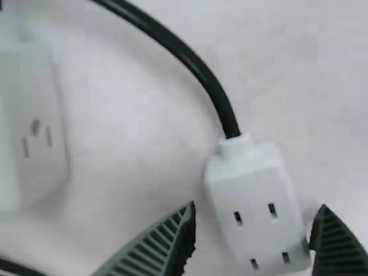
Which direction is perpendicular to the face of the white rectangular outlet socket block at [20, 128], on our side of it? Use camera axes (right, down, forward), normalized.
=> [0.99, 0.04, -0.15]
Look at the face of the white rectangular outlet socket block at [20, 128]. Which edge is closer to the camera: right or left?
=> Left.
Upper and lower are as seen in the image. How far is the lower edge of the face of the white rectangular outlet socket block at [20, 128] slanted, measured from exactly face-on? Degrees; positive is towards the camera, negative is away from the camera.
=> -1
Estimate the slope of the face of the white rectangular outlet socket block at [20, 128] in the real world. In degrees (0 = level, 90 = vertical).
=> 88 degrees.
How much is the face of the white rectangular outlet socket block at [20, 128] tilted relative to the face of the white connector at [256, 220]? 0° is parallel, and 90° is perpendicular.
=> 89 degrees.
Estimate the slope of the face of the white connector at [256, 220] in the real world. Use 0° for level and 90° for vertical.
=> 4 degrees.
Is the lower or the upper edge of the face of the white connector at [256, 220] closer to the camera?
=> Upper.
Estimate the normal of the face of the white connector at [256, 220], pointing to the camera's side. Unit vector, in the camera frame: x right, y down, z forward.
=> [-0.16, 0.29, -0.94]
